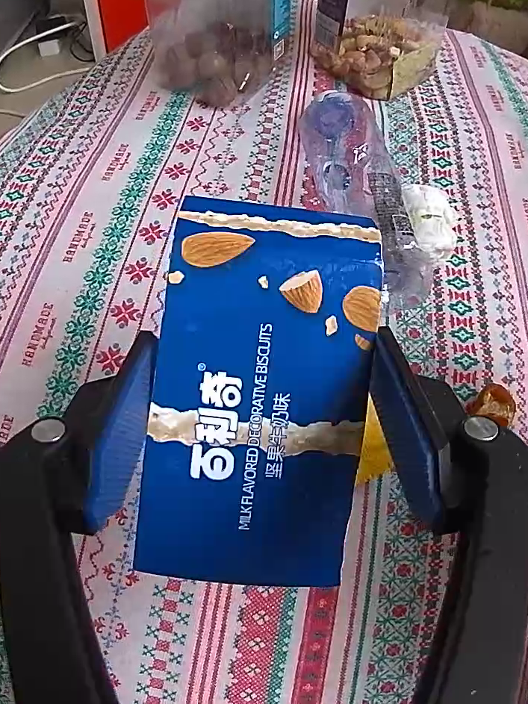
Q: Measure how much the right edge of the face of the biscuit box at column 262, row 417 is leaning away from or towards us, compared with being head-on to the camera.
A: 4° away from us.
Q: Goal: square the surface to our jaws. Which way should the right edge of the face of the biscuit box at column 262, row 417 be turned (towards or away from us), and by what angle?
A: Turn it 3° towards us.
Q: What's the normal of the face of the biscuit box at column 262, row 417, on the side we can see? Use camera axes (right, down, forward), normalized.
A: (0.07, -0.02, -1.00)
